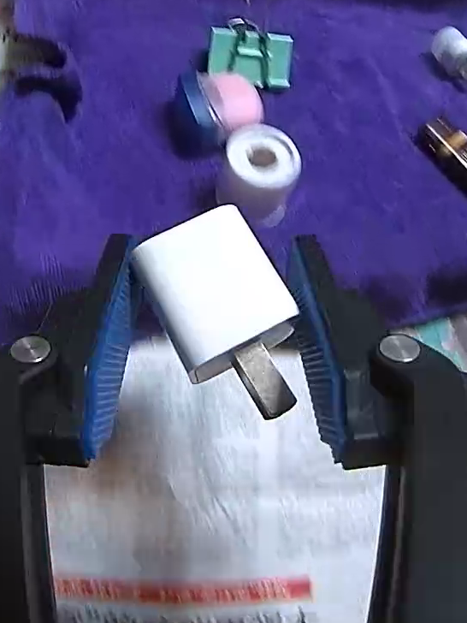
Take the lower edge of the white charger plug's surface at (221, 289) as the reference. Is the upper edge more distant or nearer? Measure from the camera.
more distant
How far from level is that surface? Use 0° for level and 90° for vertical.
10°
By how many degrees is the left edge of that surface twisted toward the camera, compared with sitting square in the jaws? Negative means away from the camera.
-3
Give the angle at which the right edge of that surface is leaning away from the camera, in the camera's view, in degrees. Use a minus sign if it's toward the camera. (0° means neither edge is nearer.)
-1
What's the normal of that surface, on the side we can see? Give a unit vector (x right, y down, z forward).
x=0.00, y=-0.27, z=-0.96
